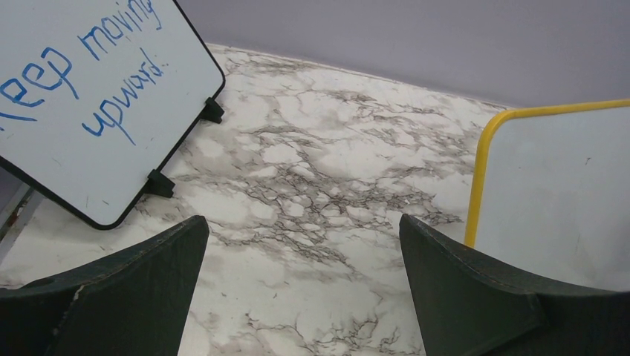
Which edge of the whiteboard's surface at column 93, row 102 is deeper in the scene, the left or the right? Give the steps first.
Normal (right, down, forward): (0.89, -0.08, -0.46)
Result: The right edge.
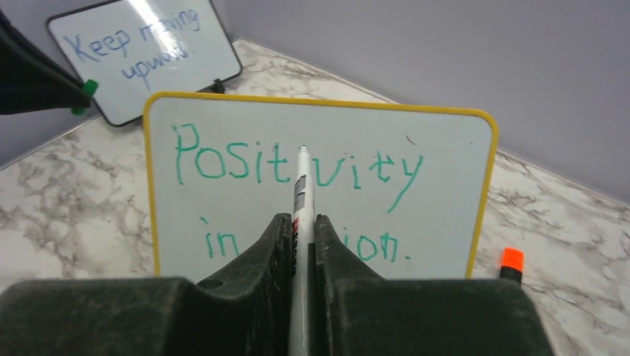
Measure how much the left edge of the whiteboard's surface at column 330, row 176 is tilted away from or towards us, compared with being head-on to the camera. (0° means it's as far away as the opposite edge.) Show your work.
Normal (right, down, forward): (-0.11, 0.22, -0.97)
Result: 4° away from us.
